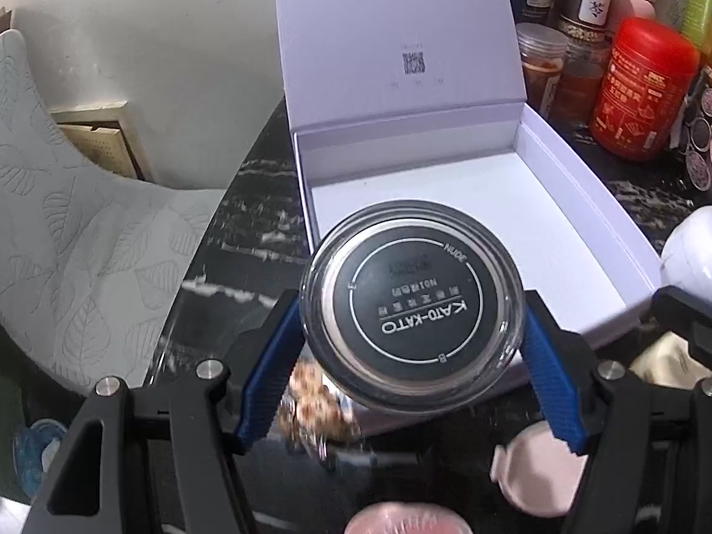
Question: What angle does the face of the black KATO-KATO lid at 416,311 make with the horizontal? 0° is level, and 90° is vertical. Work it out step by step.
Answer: Normal (right, down, forward): x=-0.02, y=-0.38, z=-0.92
Up: x=-0.06, y=-0.56, z=-0.83
Result: 12 degrees

